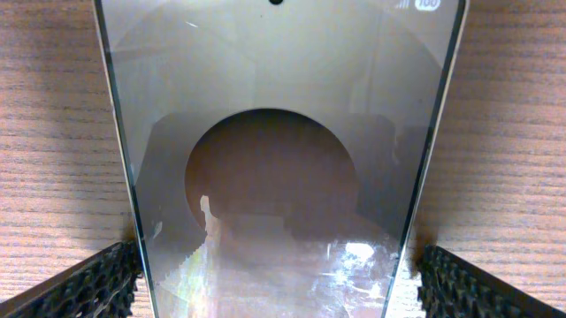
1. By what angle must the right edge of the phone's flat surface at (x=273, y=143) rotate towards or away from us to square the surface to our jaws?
0°.
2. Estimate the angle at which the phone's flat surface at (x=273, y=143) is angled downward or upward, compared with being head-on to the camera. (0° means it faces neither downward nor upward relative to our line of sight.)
Downward by 19°.
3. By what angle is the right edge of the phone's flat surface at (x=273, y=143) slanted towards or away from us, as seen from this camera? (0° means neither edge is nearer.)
Towards us by 2°.
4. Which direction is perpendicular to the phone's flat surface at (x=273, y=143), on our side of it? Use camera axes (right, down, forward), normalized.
[-0.01, 0.38, -0.93]
